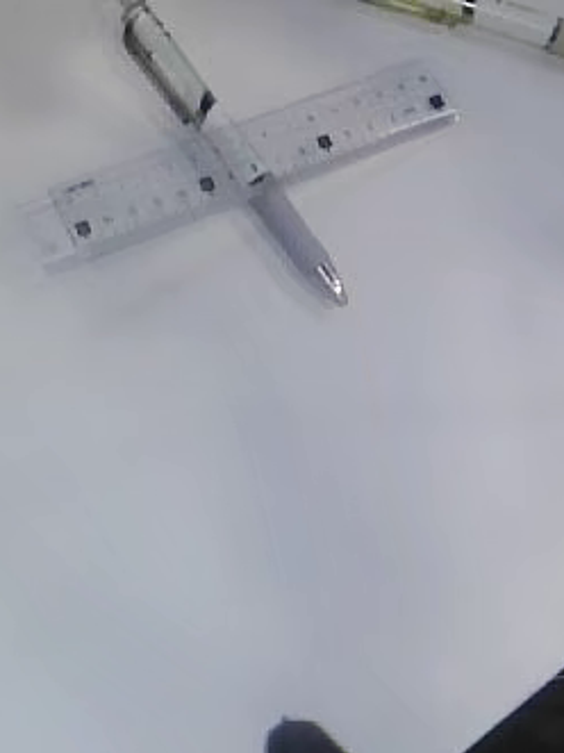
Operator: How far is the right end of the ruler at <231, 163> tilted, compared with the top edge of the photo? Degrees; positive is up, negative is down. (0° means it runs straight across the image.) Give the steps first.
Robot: Ends: right <450, 83>; left <30, 236>
Result: 20
